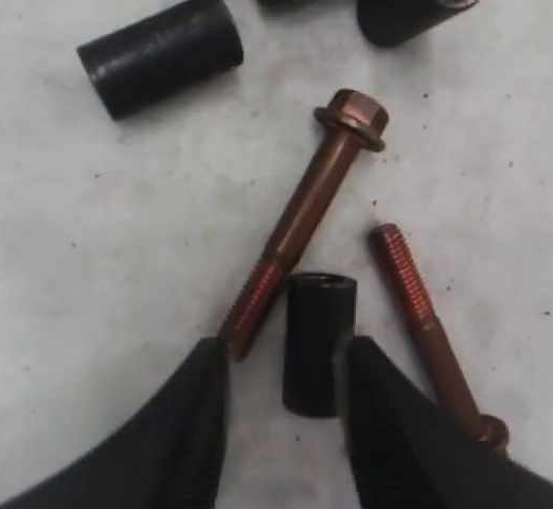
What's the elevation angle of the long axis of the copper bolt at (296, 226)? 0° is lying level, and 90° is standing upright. 3°
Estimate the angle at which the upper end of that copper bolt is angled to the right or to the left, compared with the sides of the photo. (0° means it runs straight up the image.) right by 30°
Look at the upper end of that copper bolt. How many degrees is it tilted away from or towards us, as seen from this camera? 0°
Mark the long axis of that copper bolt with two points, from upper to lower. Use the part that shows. (369, 97) and (224, 353)
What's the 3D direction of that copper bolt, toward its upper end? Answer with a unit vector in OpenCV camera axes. [0.49, -0.87, -0.06]
